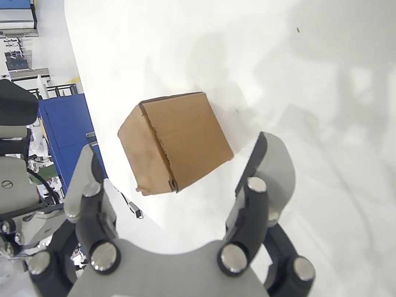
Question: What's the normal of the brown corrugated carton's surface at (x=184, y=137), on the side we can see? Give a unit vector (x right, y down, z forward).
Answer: (0.61, -0.21, -0.77)

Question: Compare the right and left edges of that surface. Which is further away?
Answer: right

